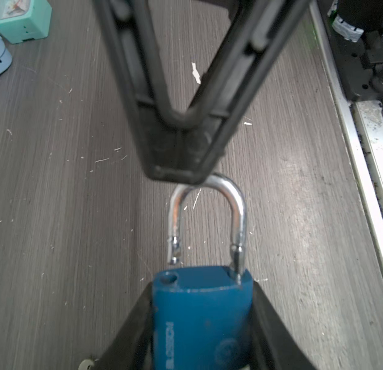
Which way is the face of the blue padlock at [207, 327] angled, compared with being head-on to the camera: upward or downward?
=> down
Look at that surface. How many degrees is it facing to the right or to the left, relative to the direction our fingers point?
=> 7° right
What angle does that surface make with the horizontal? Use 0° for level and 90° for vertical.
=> 26°
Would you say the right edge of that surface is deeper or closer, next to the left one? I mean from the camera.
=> deeper
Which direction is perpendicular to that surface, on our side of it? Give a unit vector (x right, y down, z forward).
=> (0.08, 0.13, -0.99)
